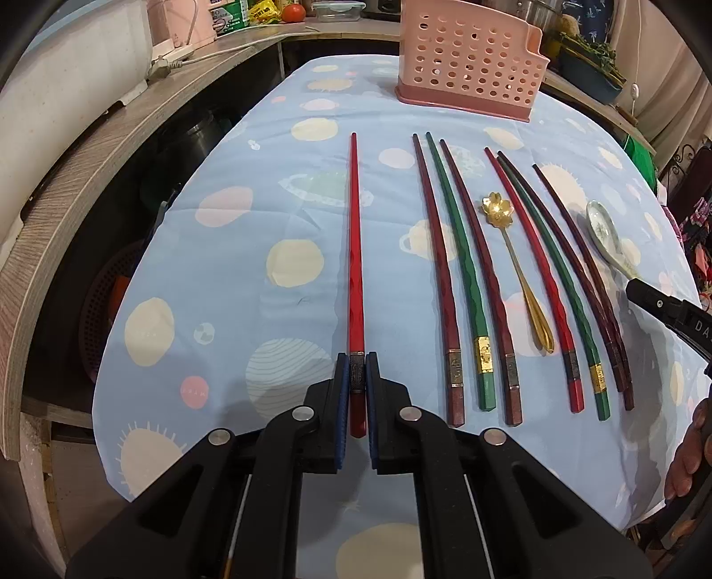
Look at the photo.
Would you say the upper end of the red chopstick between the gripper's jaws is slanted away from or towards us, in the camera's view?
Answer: away
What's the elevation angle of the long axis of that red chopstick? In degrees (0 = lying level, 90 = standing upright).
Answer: 3 degrees
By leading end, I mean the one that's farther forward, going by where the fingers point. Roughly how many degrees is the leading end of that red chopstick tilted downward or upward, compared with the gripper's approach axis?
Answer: up by 45 degrees
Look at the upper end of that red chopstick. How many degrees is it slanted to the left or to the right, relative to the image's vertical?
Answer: left by 1 degree
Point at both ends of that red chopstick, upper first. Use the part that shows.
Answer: [353, 132] and [357, 438]
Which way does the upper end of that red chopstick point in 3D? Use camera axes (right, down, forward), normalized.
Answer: [-0.01, -0.87, 0.50]
